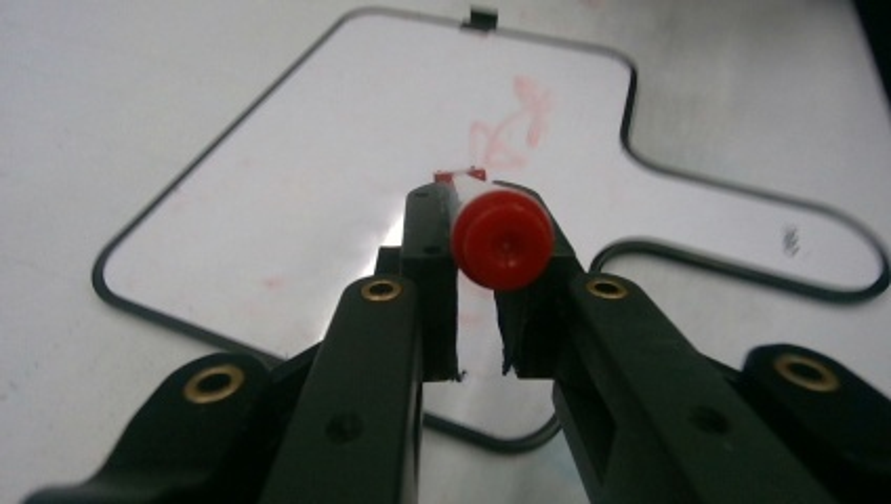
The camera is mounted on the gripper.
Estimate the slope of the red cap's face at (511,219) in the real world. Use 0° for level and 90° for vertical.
53 degrees
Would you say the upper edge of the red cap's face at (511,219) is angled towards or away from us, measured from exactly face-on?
Towards us
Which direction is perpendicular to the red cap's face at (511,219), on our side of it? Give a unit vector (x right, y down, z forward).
[0.05, 0.28, -0.96]
